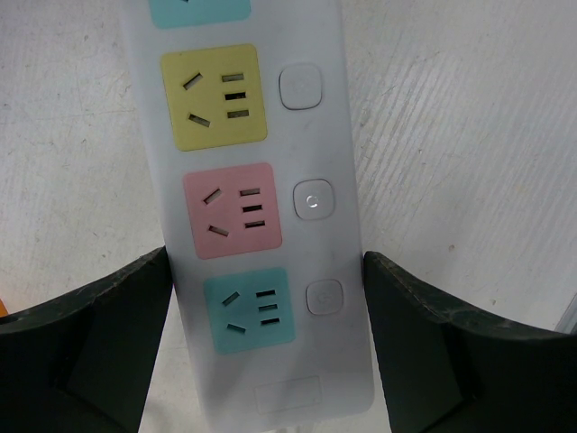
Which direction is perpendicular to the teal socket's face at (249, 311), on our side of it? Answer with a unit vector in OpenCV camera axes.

[0.10, 0.19, -0.98]

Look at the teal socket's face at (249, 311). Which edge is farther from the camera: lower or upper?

The lower edge.

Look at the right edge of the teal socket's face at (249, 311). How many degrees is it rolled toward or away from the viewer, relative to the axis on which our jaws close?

Away from the viewer by 5 deg.

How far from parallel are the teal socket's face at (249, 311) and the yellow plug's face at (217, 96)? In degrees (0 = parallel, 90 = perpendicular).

2 deg.

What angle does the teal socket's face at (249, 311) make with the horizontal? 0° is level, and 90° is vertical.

7 deg.

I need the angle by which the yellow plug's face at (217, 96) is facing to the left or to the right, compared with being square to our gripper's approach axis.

To the right by 5 deg.

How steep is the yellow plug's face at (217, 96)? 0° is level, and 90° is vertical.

5 deg.

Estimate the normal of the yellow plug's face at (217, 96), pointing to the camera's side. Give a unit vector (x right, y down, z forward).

[0.07, 0.20, -0.98]

